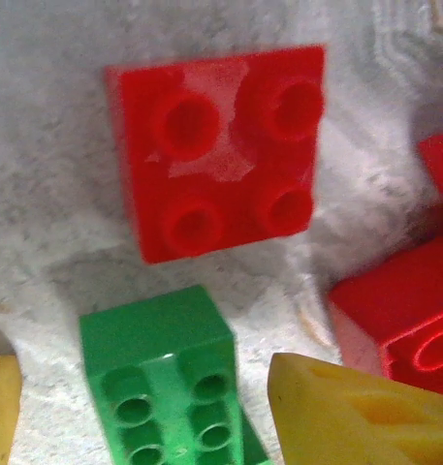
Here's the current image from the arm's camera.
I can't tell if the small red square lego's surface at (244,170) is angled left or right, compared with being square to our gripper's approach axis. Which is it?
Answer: Right.
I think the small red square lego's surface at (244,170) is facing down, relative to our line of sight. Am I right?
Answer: Yes.
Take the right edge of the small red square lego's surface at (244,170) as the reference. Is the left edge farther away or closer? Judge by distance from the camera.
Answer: Closer.
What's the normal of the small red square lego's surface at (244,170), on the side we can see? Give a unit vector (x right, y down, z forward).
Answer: (0.38, 0.37, -0.84)
